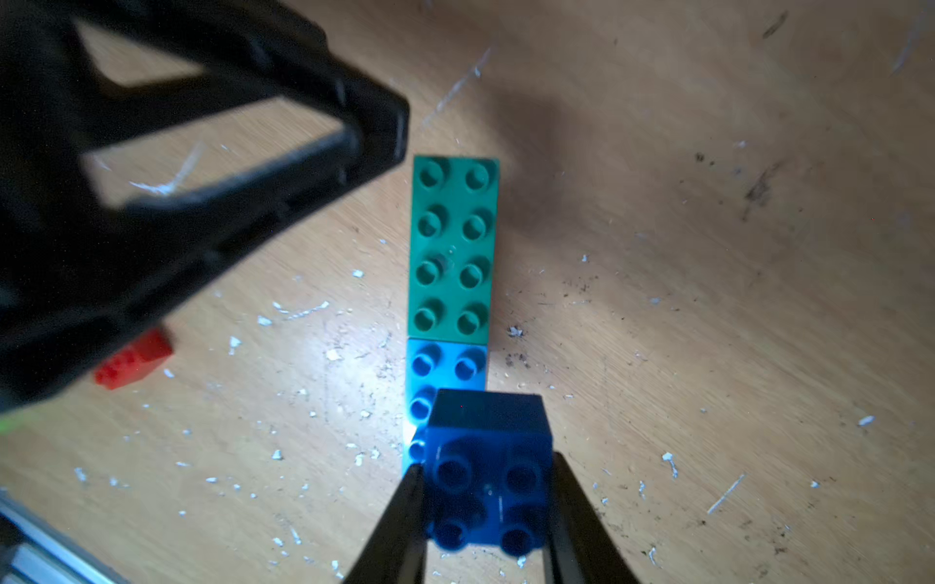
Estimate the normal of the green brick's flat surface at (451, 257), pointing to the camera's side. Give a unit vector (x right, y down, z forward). x=-0.06, y=0.08, z=-0.99
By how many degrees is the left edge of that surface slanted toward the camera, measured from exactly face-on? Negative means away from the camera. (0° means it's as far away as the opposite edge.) -6
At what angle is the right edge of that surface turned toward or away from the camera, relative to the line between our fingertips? 2 degrees toward.
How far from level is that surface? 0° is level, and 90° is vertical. 4 degrees.
